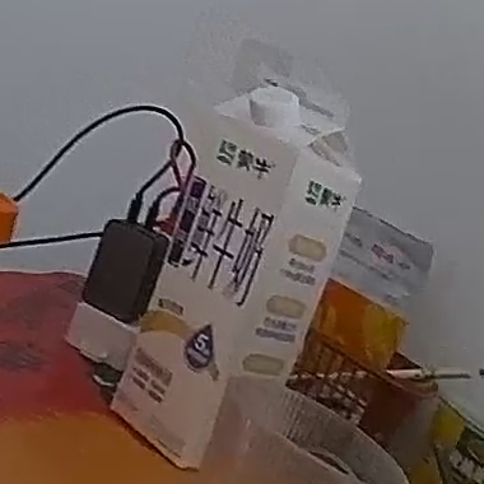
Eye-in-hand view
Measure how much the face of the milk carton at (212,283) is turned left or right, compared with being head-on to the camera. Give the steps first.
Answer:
Normal (right, down, forward): [-0.58, -0.15, -0.80]
Result: Left by 37 degrees
